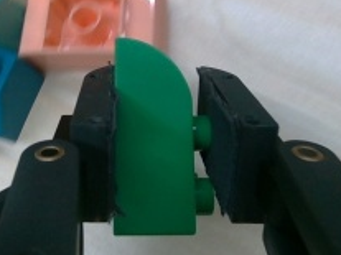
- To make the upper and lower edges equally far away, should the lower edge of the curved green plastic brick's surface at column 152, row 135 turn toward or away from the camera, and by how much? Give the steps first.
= Normal (right, down, forward): [0.14, -0.19, -0.97]
Result: Turn it 10° away from the camera.
